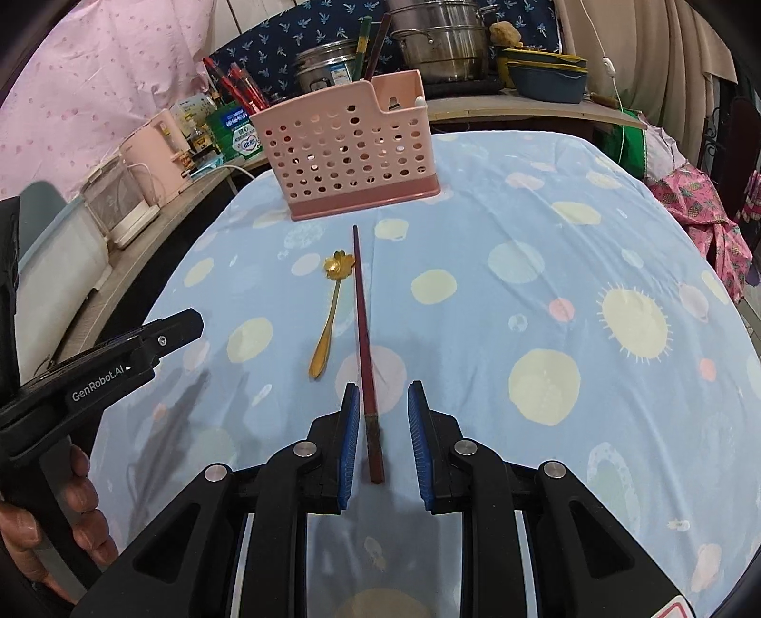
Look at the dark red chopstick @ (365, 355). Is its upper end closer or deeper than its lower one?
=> Deeper
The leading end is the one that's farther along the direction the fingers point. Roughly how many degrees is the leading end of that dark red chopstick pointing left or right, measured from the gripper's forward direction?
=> Left by 8 deg
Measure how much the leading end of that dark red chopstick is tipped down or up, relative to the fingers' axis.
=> Up by 34 deg
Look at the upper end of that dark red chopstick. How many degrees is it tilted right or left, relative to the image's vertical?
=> Left by 5 deg
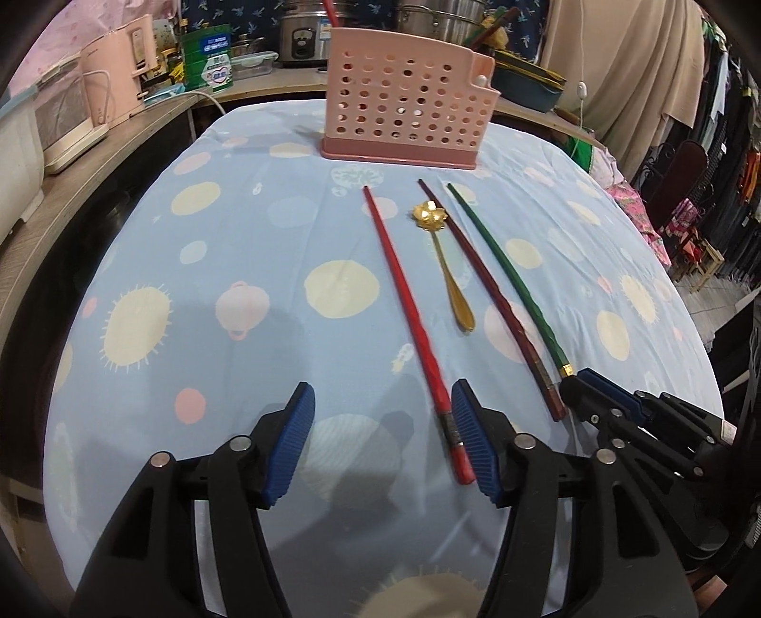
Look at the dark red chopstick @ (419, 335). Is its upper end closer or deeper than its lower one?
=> Deeper
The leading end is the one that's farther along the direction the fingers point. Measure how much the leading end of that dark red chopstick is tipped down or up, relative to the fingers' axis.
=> Up by 41 deg
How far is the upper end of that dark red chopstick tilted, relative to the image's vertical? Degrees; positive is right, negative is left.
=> -19
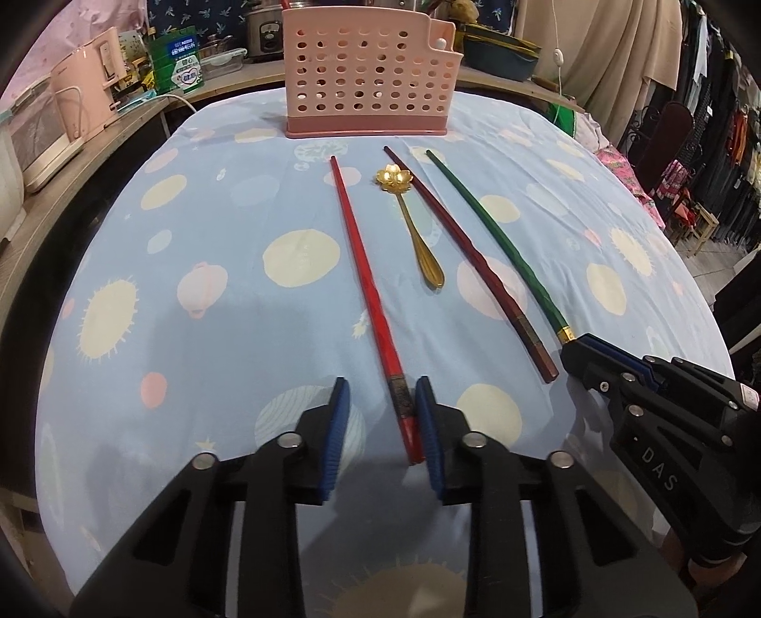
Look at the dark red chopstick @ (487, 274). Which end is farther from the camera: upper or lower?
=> The upper end
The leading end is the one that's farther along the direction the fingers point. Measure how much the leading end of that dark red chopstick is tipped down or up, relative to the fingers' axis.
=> Up by 43 deg
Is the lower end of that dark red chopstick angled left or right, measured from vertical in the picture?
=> Right
